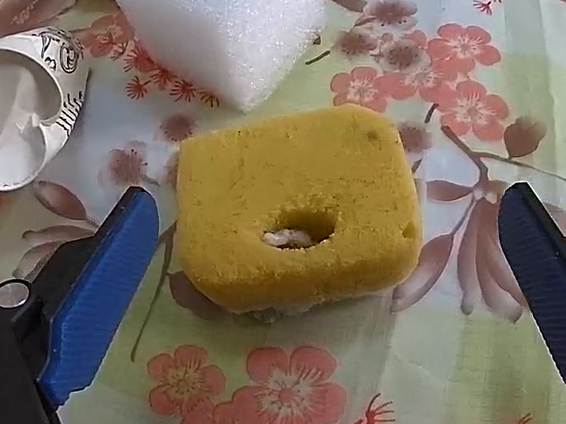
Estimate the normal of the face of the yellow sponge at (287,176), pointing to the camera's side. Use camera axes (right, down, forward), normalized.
[-0.12, -0.46, -0.88]

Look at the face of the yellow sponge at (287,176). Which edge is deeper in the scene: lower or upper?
Upper.

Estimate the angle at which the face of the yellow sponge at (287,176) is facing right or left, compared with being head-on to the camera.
Left by 7°.

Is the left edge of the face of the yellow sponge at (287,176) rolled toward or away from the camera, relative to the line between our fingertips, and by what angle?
Away by 3°.

